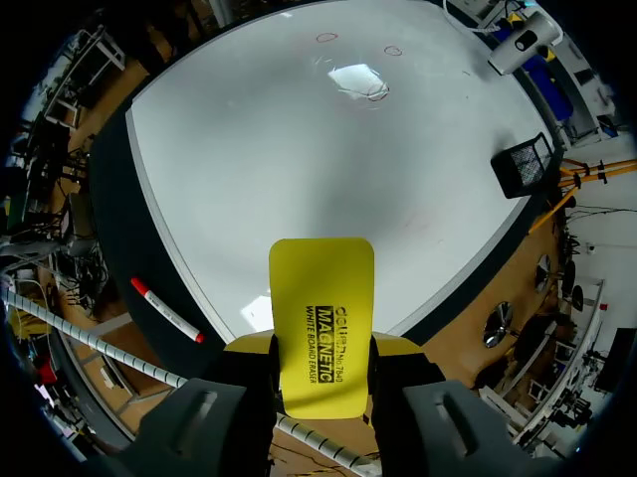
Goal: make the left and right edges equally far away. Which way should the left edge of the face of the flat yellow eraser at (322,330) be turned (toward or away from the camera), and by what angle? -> 0°
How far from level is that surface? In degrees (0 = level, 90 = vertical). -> 4°
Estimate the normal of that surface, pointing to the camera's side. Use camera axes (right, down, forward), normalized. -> x=-0.02, y=-0.06, z=-1.00
